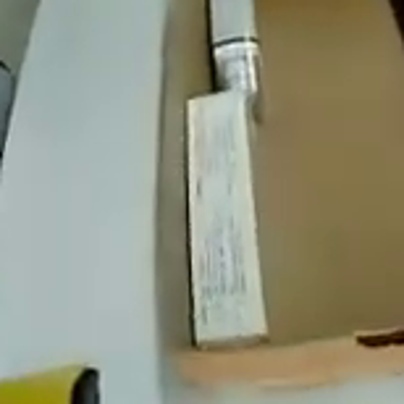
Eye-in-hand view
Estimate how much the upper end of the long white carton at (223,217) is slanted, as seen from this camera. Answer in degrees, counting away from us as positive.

28

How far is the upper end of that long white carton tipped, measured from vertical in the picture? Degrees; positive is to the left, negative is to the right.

4

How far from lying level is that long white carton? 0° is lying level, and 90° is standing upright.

0 degrees

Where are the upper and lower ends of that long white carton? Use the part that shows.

(216,90) and (233,343)

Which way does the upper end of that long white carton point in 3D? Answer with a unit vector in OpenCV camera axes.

[-0.03, -0.88, 0.48]

